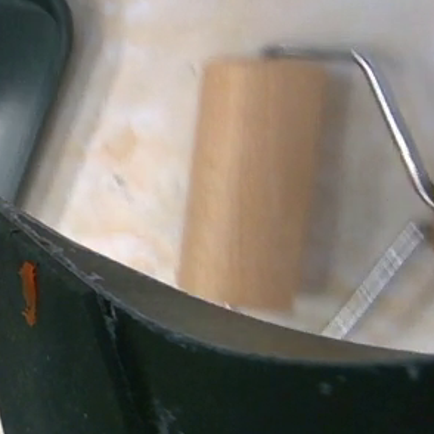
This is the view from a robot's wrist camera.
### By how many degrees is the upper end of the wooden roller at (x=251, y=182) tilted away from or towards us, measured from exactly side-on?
4° towards

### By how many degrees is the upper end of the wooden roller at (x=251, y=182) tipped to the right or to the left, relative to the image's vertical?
6° right

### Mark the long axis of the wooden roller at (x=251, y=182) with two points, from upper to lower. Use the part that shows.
(x=264, y=57) and (x=238, y=308)

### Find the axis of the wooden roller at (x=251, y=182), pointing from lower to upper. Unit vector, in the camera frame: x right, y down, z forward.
(0.13, -0.98, -0.12)

